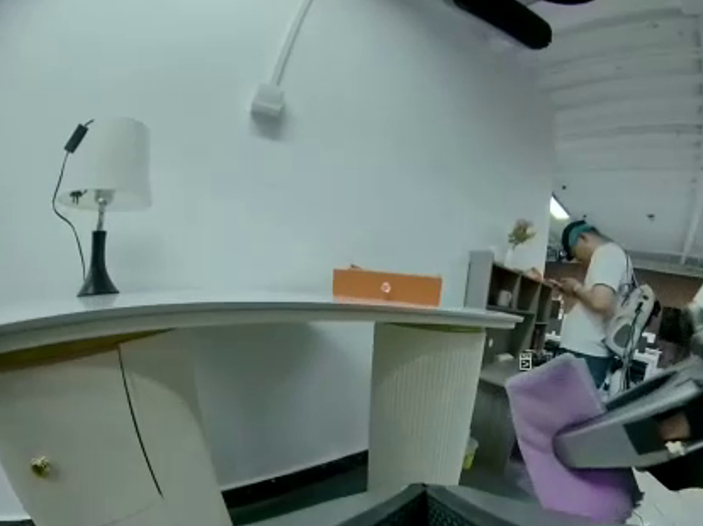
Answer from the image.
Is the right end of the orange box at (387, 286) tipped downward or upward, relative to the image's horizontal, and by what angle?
Down by 5 degrees.
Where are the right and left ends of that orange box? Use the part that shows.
(441, 292) and (332, 282)
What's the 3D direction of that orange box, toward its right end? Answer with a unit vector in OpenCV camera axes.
[0.98, 0.07, -0.21]
